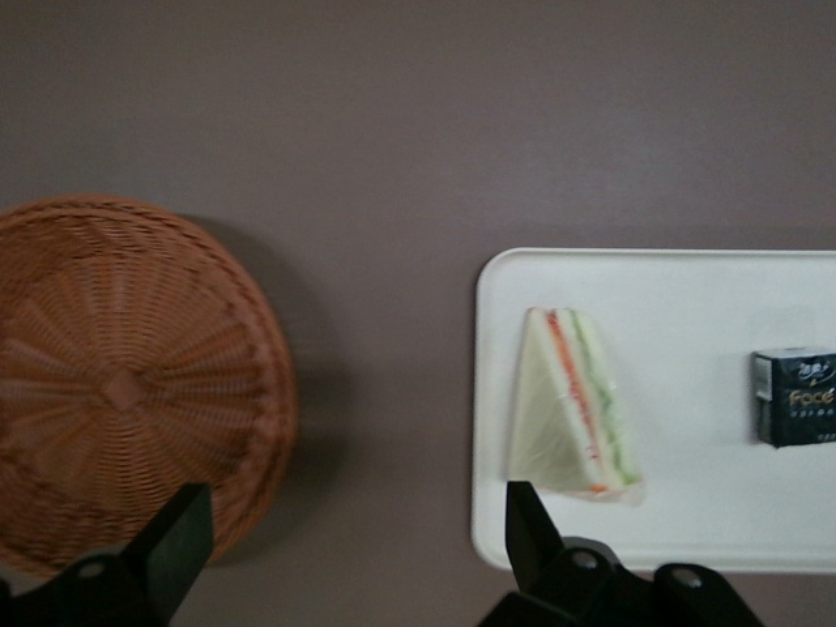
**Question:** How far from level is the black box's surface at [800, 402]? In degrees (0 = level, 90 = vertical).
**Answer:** 2°

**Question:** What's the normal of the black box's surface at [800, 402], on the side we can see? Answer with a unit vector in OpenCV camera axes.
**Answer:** x=-0.04, y=0.07, z=-1.00

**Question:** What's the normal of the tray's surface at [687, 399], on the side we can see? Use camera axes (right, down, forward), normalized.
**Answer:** x=-0.02, y=0.09, z=-1.00

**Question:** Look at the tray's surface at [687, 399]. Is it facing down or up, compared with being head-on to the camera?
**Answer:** down

